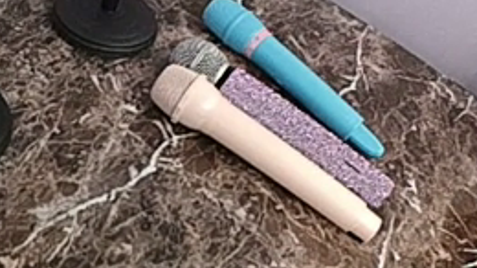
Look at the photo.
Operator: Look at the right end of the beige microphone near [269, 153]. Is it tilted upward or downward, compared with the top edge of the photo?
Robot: down
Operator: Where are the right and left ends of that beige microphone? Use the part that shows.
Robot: [376, 233] and [159, 76]
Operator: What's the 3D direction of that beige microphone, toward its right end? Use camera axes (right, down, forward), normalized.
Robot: (0.82, 0.58, -0.02)
